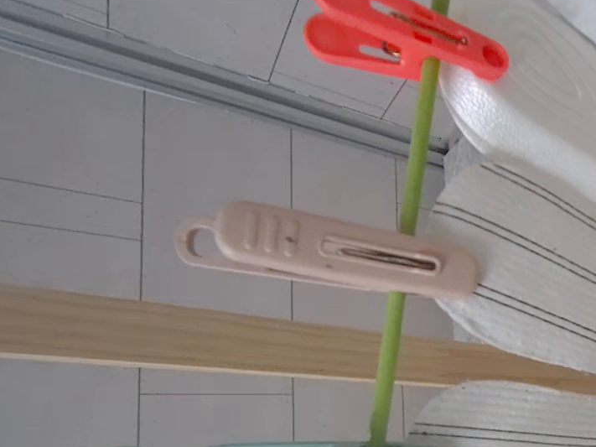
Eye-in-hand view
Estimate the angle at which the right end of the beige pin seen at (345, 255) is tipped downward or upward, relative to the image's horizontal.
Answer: Down by 9 degrees.
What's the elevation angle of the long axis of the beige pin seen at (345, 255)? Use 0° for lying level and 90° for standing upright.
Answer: 77 degrees.
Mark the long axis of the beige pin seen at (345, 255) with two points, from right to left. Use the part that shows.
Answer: (479, 276) and (177, 228)
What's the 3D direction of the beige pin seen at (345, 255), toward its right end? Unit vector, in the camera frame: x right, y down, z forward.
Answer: [0.99, 0.13, -0.04]
